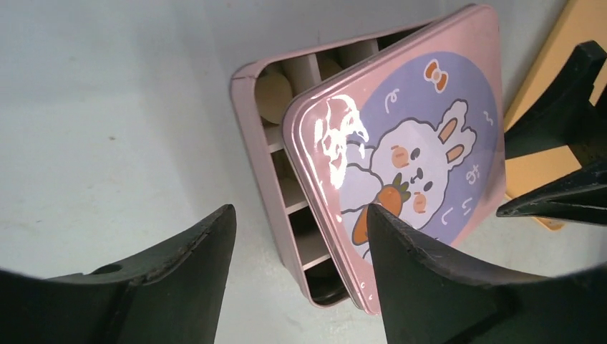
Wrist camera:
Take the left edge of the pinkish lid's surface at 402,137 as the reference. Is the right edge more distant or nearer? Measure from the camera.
more distant

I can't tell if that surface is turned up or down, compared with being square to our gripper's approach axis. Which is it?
up

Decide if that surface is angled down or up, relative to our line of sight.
down

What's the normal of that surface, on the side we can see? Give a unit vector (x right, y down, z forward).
x=0.48, y=0.27, z=-0.83

